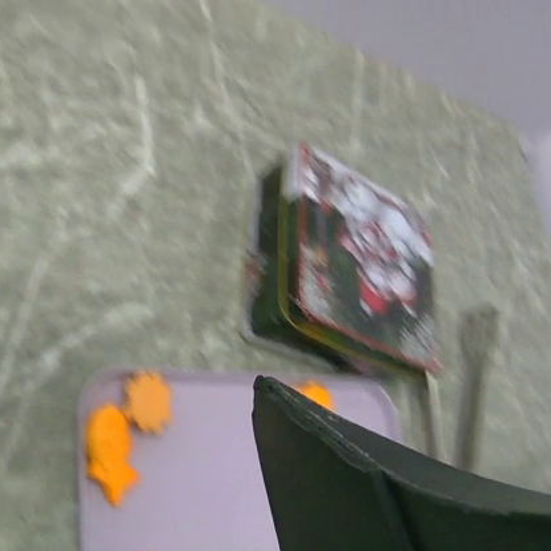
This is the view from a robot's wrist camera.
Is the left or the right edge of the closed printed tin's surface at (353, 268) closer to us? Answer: the left edge
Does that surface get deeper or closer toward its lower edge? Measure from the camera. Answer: closer
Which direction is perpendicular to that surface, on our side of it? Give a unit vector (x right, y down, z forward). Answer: x=0.67, y=-0.35, z=-0.66
